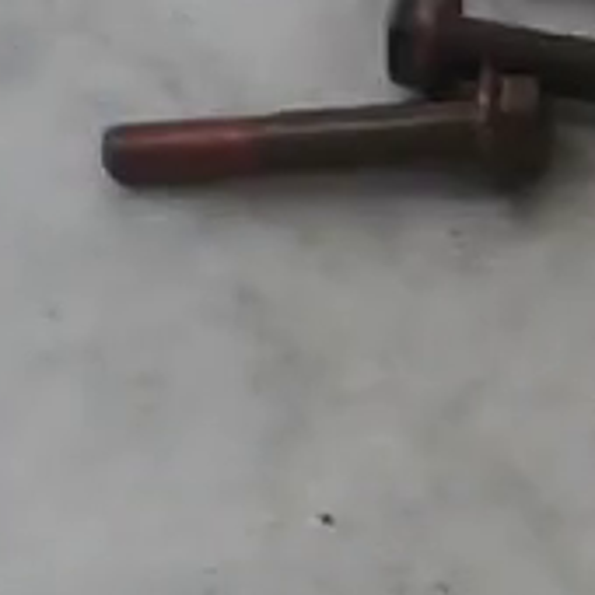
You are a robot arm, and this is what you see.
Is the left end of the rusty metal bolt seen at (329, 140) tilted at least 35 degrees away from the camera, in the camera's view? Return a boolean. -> false
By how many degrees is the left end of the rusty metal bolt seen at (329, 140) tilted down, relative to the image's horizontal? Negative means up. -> 4
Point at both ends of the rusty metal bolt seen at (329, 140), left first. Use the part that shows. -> (102, 156) and (549, 125)
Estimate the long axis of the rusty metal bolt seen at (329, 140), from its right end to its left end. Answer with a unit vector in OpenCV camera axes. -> [-0.96, 0.08, 0.27]
